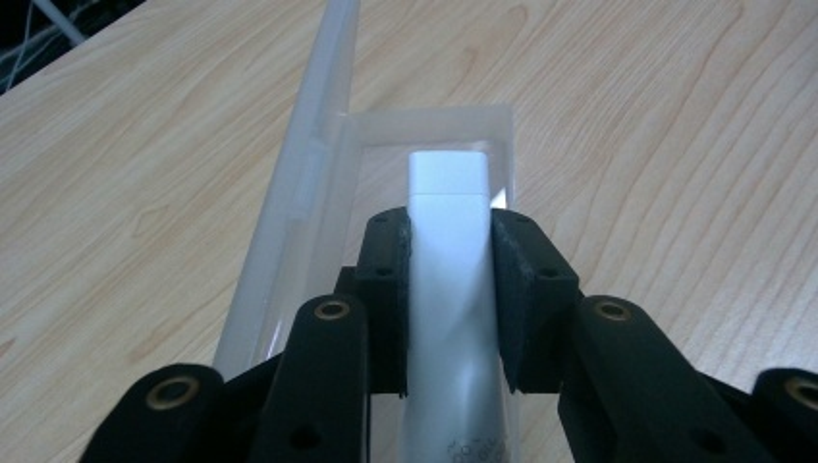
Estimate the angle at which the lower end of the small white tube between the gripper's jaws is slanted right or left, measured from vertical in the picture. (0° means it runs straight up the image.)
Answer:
Right by 3 degrees.
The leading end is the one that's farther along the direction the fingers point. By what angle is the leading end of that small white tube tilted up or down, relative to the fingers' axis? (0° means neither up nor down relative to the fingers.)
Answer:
Up by 52 degrees.
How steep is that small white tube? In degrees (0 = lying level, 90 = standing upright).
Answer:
9 degrees.
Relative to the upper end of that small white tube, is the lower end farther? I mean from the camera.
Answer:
No.
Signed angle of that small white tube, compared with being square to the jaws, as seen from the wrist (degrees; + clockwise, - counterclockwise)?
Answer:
-1
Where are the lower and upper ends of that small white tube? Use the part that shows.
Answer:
(458, 462) and (444, 151)
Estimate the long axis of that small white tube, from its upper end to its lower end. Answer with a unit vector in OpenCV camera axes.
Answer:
(0.01, 0.94, -0.34)
